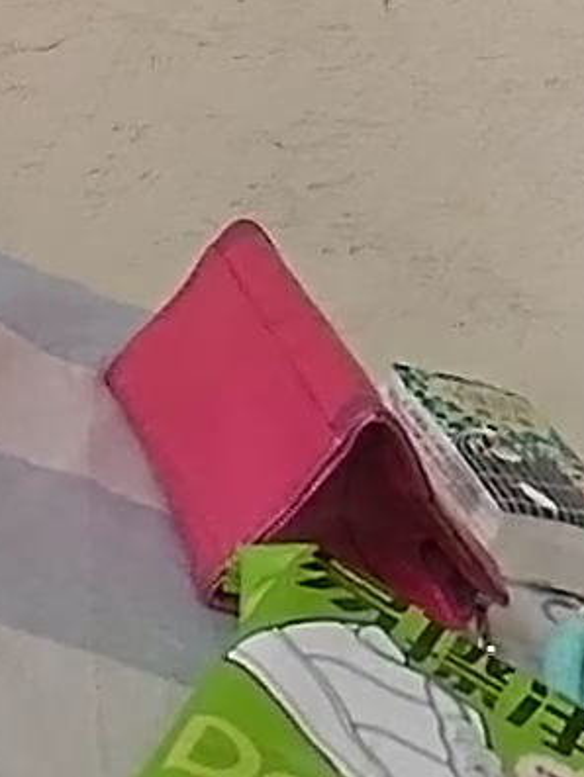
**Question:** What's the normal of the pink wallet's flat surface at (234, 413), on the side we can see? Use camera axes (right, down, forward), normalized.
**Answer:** [-0.69, -0.49, -0.54]

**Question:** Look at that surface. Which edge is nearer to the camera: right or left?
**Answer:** Right.

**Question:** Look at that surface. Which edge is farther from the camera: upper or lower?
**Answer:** Upper.

